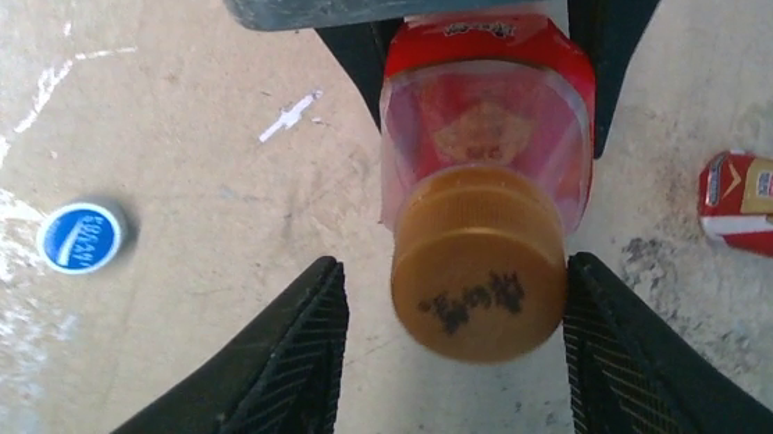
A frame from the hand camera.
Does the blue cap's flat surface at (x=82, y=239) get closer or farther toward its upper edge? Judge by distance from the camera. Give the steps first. Normal (right, down, forward): [0.33, 0.17, -0.93]
Result: Closer
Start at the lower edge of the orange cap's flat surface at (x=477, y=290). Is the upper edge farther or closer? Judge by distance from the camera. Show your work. Normal (right, down, forward): [-0.14, 0.49, -0.86]
Result: Closer
